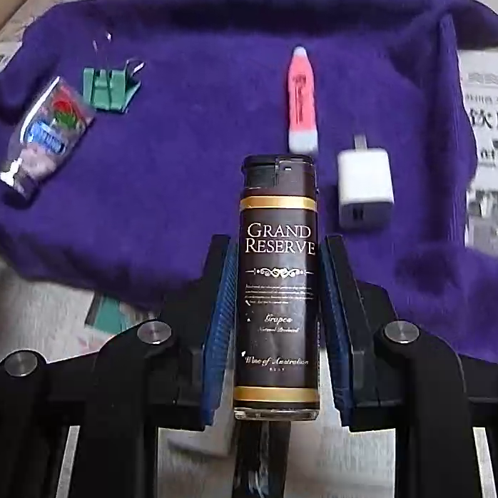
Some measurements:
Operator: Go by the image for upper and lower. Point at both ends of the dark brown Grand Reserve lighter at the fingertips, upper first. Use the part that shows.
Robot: column 279, row 155 and column 274, row 420
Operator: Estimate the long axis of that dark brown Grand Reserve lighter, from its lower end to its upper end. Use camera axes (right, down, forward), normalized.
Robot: x=0.05, y=-0.91, z=0.41
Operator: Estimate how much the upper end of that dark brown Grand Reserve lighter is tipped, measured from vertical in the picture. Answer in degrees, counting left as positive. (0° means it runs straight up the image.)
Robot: -1
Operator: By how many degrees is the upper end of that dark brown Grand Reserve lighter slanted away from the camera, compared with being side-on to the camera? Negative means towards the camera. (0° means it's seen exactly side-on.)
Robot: 21
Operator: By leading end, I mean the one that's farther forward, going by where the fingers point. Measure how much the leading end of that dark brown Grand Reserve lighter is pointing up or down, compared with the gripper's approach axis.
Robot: 36 degrees up
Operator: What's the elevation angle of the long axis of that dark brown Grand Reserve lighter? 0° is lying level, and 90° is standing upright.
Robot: 0 degrees
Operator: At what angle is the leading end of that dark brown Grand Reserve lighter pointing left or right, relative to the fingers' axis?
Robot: 1 degree right
